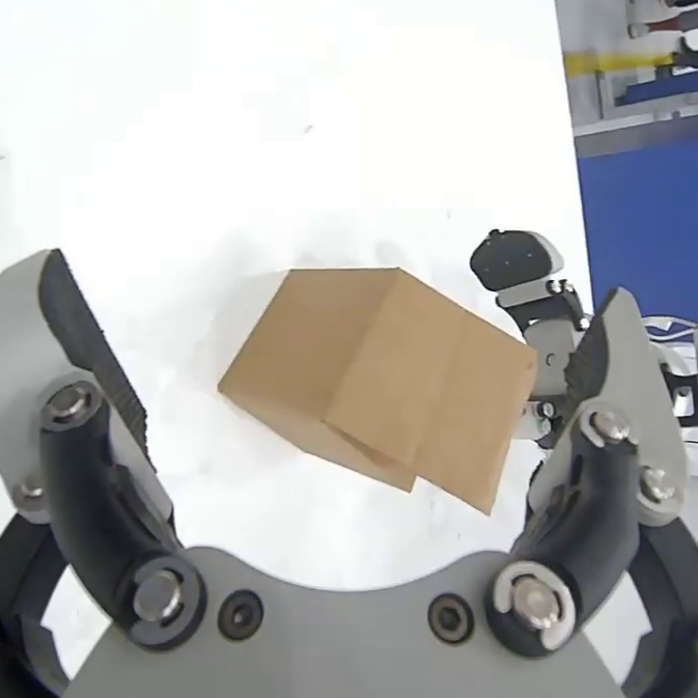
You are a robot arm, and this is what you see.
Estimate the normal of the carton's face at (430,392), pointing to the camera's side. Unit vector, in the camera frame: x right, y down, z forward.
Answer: (0.38, -0.08, -0.92)
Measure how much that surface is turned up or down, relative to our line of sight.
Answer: 1° up
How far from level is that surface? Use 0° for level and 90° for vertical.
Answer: 26°
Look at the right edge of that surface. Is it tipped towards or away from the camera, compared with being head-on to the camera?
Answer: away from the camera
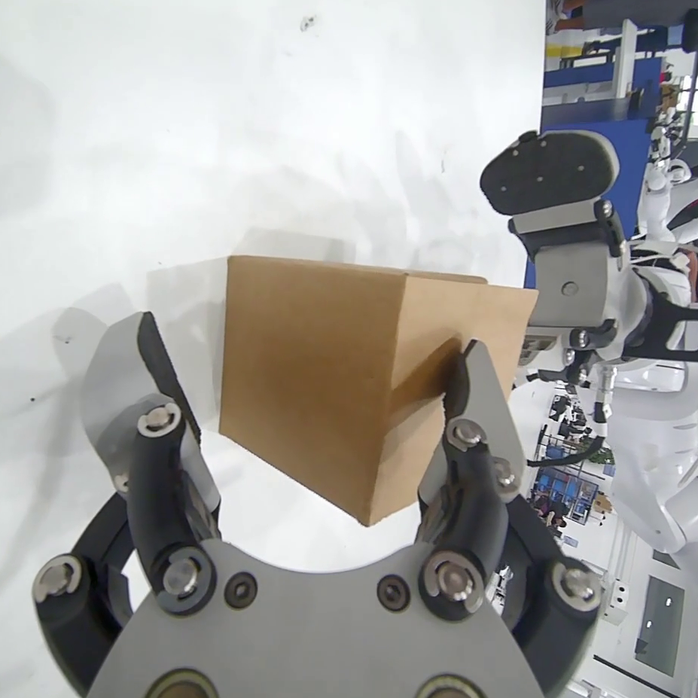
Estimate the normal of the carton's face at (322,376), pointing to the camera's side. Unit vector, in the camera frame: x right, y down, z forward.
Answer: (-0.56, 0.12, -0.82)
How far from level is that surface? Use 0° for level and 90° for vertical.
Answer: 88°
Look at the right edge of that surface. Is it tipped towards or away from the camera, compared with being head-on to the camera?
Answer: towards the camera
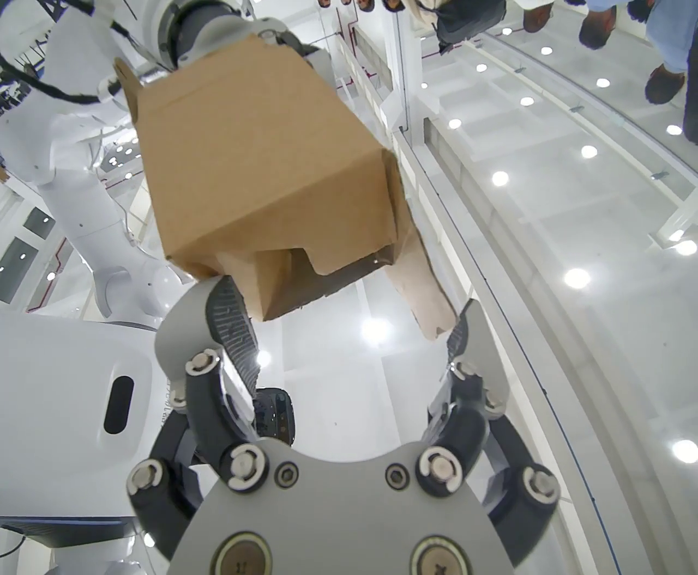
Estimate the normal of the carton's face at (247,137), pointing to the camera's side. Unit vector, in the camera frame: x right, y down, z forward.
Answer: (-0.07, -0.33, -0.94)
